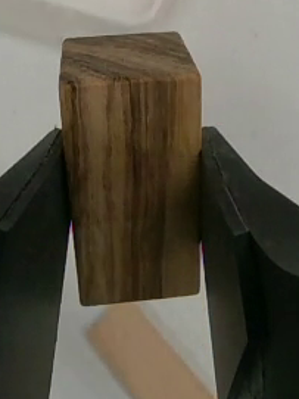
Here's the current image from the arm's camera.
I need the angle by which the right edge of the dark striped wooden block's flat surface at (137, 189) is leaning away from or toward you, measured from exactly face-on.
Away from me by 6°
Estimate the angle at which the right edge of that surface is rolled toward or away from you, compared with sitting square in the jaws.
Away from me by 7°
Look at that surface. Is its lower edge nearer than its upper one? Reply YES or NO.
NO
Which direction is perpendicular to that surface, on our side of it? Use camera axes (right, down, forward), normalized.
[0.10, 0.55, -0.83]
